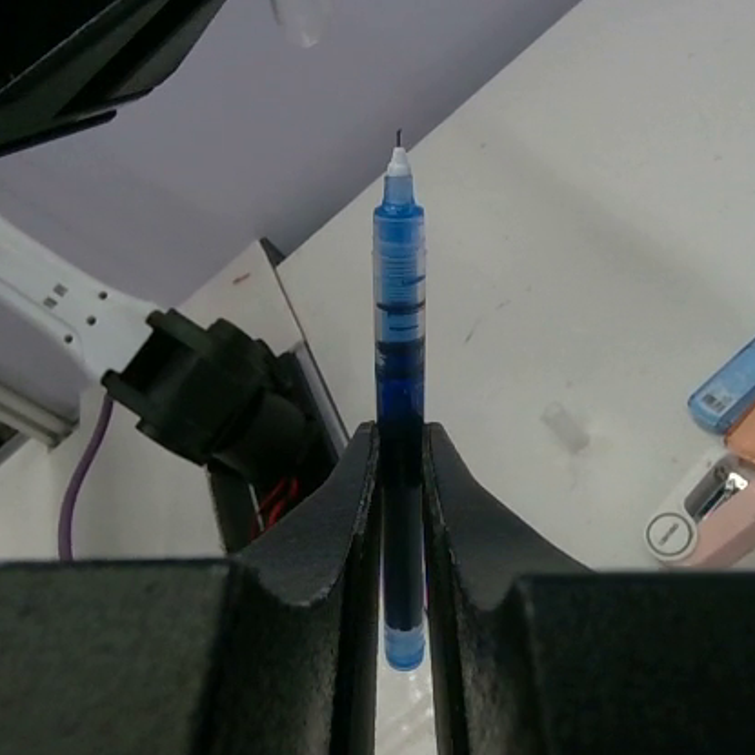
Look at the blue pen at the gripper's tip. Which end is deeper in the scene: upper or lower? lower
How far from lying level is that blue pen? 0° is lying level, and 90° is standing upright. 48 deg
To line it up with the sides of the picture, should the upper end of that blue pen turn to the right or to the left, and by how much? turn it 1 deg right
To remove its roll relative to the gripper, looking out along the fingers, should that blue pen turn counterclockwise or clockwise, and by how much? 0 deg
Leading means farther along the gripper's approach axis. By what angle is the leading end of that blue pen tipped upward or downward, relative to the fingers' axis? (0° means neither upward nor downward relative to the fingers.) 61 deg up
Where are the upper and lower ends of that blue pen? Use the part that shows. column 397, row 133 and column 404, row 670
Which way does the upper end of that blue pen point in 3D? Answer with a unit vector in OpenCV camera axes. x=-0.02, y=-0.91, z=-0.42
